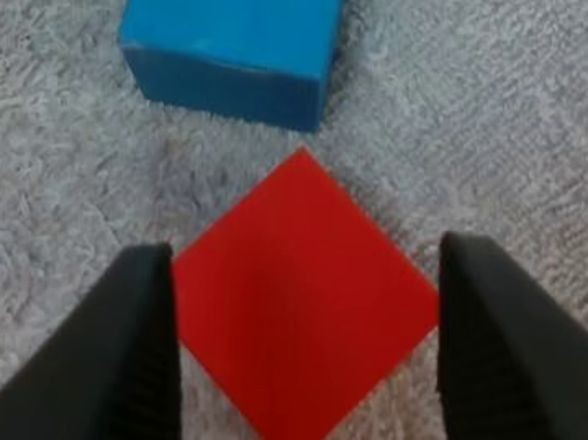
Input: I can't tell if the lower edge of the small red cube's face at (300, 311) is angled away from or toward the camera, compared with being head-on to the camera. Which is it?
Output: toward
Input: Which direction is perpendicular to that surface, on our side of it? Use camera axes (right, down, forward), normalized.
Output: (-0.04, -0.23, -0.97)
